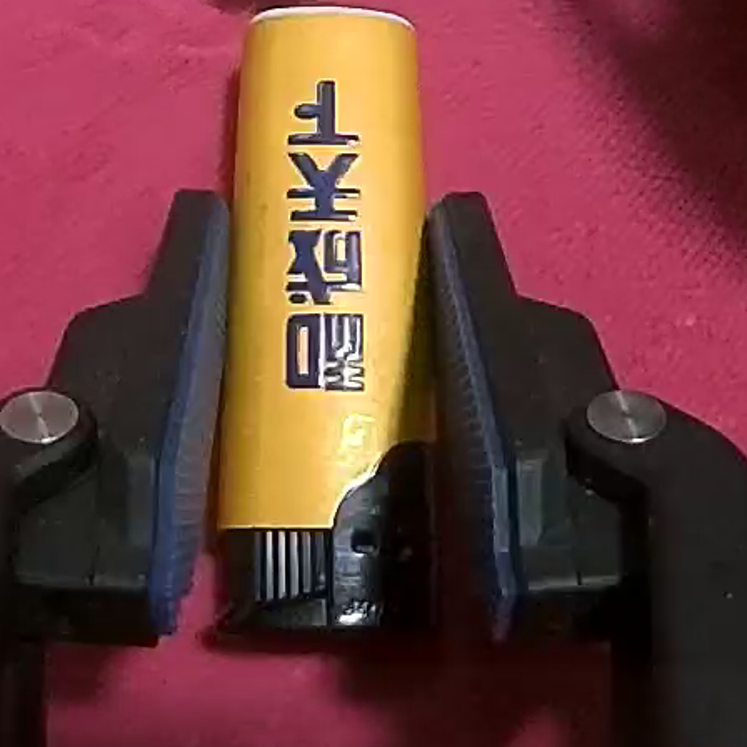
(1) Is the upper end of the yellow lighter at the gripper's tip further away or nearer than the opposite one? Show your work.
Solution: Ends: upper (320, 9); lower (324, 630)
Axis, lower to upper (right, down, forward): (-0.02, -0.98, 0.20)
Result: further away
